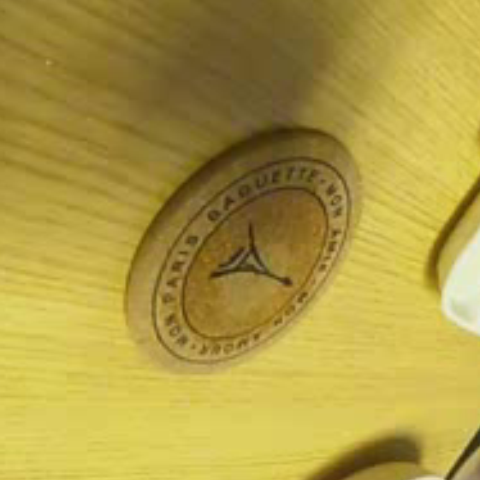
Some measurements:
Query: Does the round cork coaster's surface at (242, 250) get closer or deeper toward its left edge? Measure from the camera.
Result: closer
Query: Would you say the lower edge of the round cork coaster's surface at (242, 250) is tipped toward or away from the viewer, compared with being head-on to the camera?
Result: away
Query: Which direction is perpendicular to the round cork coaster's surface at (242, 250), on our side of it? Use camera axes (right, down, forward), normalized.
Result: (0.63, 0.46, -0.63)
